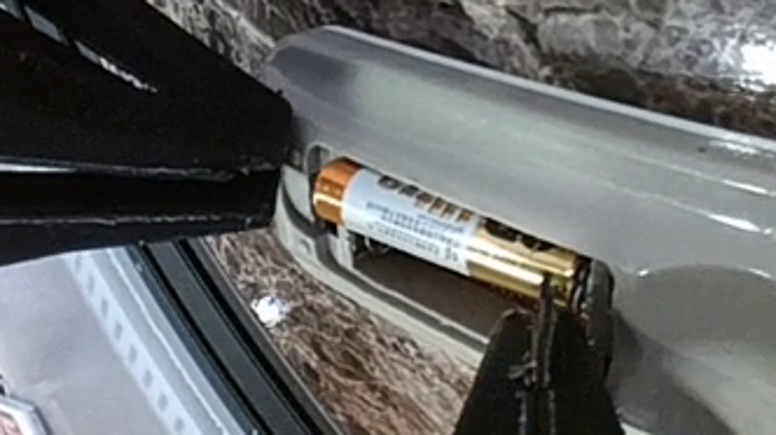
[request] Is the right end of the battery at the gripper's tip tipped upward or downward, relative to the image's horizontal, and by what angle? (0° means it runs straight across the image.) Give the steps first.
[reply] Ends: right 590,287; left 314,183
Result: 21 deg down
